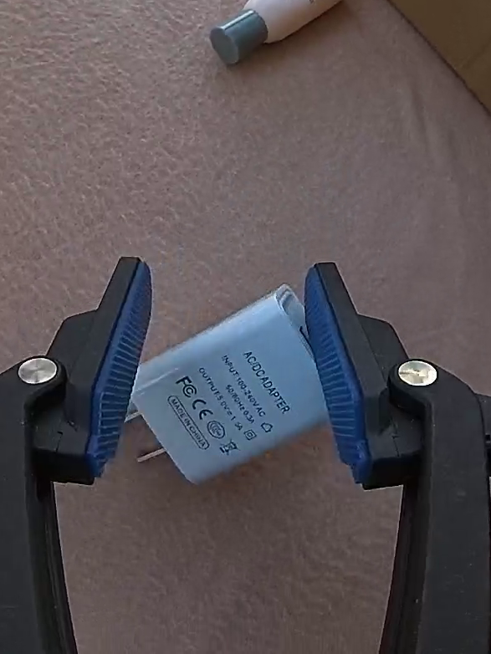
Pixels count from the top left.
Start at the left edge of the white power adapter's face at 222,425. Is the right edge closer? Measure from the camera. yes
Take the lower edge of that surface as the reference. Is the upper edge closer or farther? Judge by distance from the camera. closer
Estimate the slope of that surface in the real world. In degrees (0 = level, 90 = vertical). 28°
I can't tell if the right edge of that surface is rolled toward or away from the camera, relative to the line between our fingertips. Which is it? toward
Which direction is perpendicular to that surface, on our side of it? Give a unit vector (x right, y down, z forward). x=-0.12, y=0.22, z=-0.97
